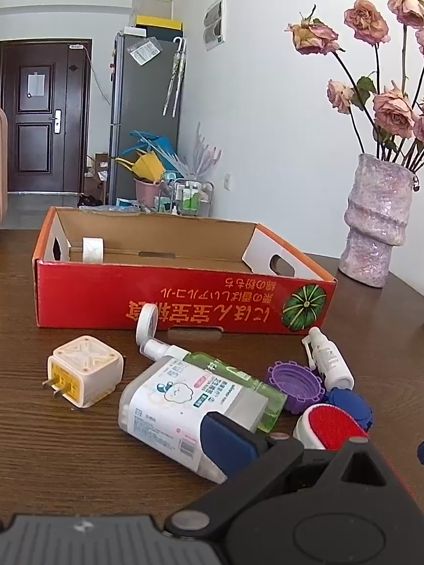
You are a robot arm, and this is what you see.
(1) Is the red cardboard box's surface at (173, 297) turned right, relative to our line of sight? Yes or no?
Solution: Yes.
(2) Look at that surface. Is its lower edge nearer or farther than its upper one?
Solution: Farther.
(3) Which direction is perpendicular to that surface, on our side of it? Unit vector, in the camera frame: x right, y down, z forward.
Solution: [0.30, 0.46, -0.83]
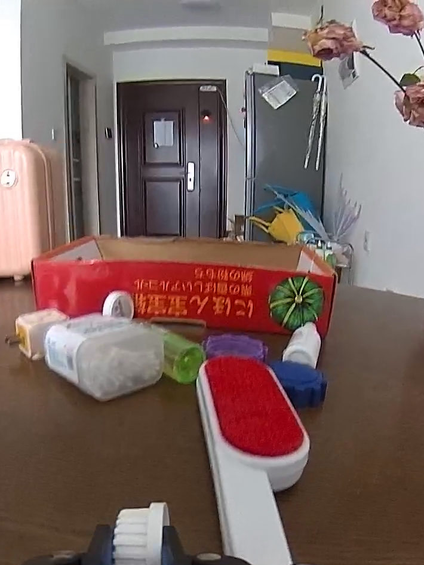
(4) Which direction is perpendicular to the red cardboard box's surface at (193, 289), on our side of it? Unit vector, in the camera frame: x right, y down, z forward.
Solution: [-0.05, 0.25, -0.97]
